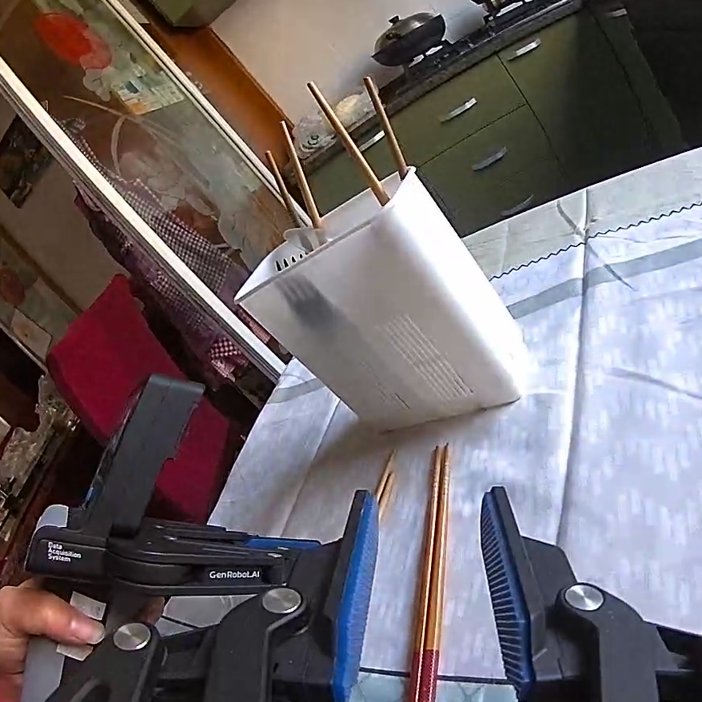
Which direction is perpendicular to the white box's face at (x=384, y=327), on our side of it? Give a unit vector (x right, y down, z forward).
(-0.30, 0.72, -0.62)

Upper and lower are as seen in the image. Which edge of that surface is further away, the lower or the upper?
the lower edge

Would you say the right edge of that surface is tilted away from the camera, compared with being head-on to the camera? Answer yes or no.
no

